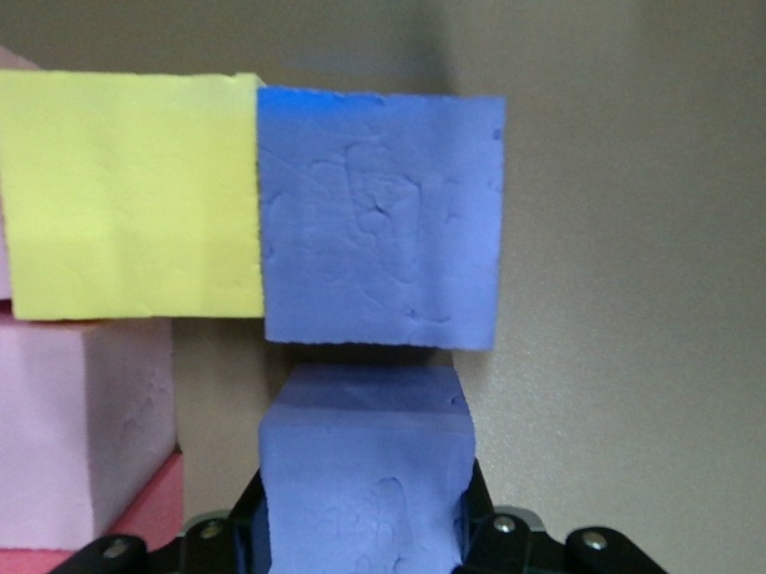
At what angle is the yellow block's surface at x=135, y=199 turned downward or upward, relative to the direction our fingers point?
3° down
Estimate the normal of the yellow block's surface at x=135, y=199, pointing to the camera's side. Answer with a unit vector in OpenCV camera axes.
x=0.02, y=0.13, z=-0.99
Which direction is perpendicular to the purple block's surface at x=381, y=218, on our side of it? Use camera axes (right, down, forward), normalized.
x=-0.02, y=0.15, z=-0.99
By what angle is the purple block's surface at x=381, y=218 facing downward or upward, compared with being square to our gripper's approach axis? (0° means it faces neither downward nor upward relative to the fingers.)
4° down
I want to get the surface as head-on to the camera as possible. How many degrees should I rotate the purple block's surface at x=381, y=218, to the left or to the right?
turn it 1° right
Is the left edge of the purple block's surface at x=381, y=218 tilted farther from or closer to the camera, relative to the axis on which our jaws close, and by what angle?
1° closer
